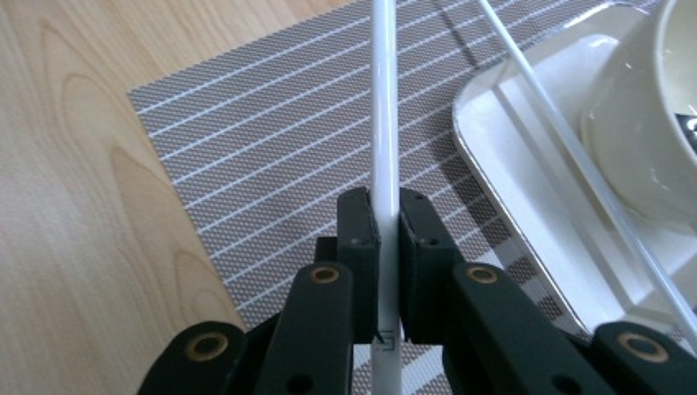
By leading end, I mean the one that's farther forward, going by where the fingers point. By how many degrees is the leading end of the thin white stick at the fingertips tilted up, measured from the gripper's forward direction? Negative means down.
64
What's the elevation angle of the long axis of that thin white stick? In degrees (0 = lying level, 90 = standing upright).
4°
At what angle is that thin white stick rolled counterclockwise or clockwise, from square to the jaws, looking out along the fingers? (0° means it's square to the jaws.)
Counterclockwise by 1°
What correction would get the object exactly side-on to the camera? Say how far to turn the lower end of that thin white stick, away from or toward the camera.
Turn it away from the camera by 11°
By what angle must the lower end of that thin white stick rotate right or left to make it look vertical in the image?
Turn it left by 1°
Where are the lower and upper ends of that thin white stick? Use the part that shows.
(390, 394) and (381, 0)
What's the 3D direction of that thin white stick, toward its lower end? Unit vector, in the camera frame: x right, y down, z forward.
x=0.01, y=0.99, z=-0.15
